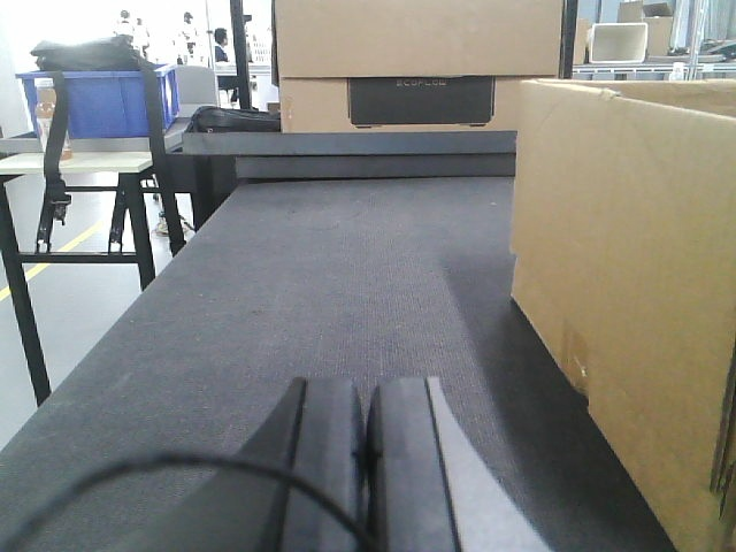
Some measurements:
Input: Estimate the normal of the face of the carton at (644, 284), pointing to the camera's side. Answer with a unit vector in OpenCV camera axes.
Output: (-1.00, 0.07, 0.00)
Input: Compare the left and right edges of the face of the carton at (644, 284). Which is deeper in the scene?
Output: Left
